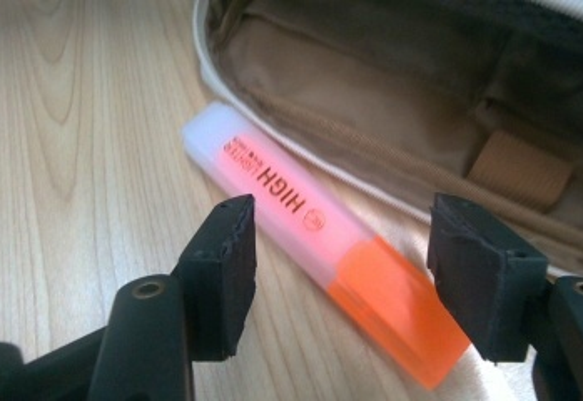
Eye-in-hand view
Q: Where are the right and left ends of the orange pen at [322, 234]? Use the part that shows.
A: [455, 364] and [198, 113]
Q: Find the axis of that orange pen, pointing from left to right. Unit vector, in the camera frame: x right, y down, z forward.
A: [0.66, 0.64, -0.41]
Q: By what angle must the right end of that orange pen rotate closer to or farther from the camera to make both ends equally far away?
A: turn it farther from the camera by 21 degrees
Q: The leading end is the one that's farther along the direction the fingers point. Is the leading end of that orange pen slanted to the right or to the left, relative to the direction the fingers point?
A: left
